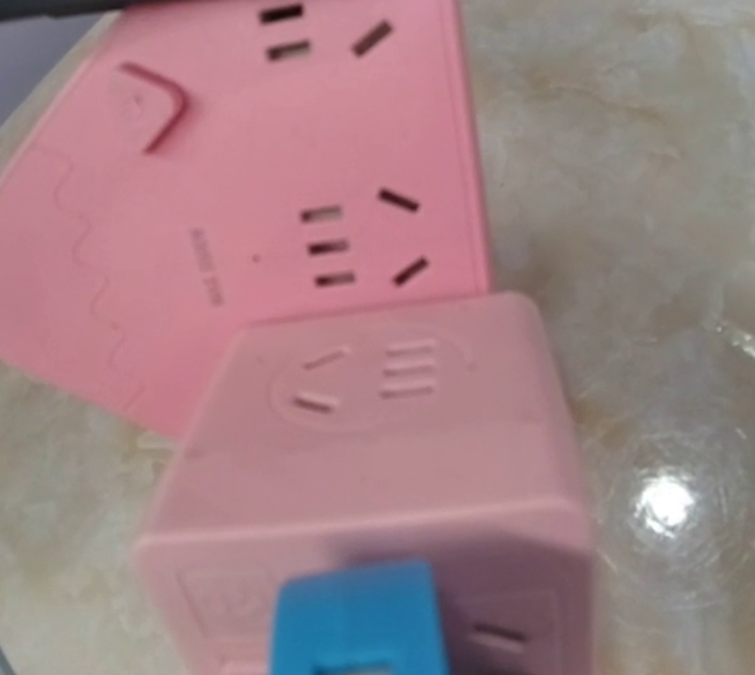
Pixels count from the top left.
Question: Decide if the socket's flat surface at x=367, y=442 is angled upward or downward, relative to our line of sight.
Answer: up

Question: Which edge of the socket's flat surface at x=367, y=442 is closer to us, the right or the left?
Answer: right

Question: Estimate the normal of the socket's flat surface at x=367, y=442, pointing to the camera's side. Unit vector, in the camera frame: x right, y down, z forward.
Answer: (-0.17, -0.88, -0.45)

